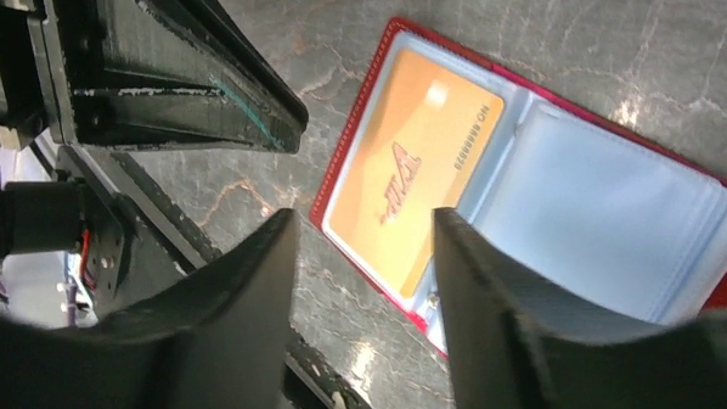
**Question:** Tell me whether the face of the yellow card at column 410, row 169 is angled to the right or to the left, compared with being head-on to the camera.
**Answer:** to the left

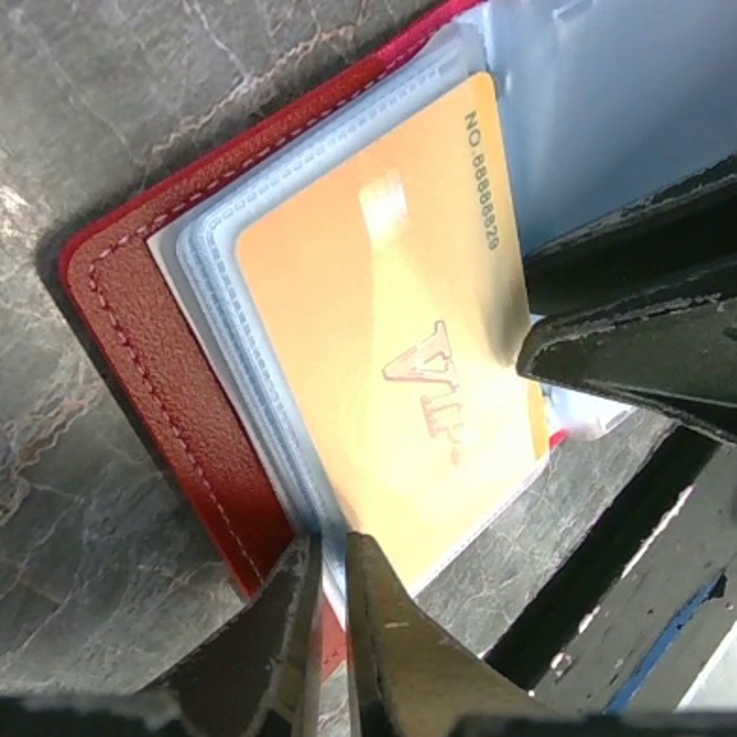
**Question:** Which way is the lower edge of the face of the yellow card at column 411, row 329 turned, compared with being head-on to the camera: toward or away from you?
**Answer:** away from me

